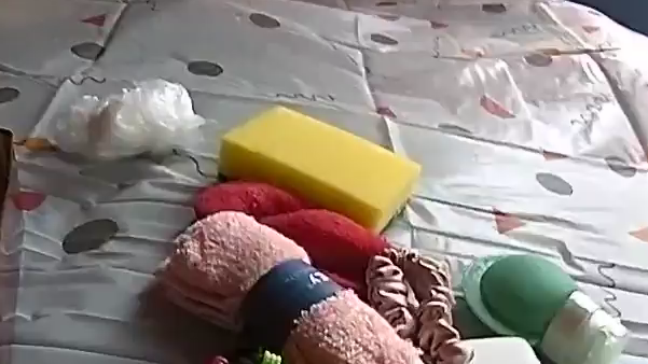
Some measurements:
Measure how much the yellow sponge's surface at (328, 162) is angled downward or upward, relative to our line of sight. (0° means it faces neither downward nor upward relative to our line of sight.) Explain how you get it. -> Normal (right, down, forward): x=0.21, y=-0.83, z=-0.51
Result: up by 60°
